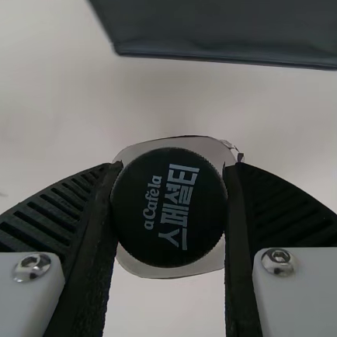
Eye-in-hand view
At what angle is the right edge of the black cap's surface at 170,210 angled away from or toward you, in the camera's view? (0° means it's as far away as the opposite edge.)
7 degrees toward me
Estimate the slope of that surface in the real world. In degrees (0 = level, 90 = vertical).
15 degrees
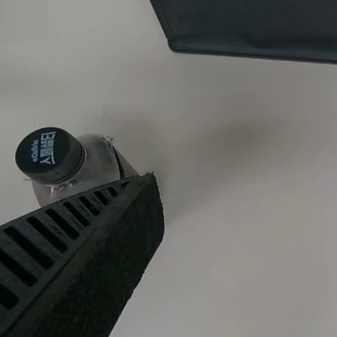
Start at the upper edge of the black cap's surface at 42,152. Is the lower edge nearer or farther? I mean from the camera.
Nearer
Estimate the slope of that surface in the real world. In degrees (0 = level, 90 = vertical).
1 degree
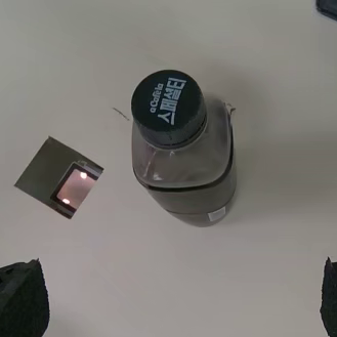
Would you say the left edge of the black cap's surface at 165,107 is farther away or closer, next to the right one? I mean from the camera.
Farther away
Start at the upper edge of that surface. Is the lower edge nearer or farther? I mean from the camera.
Nearer
